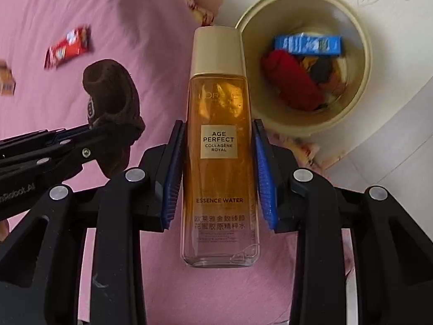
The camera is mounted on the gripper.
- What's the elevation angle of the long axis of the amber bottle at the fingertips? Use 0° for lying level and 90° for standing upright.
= 25°
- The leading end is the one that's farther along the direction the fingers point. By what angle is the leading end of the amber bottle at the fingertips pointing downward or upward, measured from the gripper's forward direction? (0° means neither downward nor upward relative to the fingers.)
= 41° up
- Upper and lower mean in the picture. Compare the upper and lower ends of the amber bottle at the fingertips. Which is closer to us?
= lower
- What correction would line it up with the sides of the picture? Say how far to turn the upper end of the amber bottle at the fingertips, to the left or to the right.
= turn it 1° right
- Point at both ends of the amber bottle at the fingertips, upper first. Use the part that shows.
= 217,26 and 221,267
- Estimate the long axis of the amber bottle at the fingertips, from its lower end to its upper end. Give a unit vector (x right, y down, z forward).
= (-0.01, -0.98, 0.21)
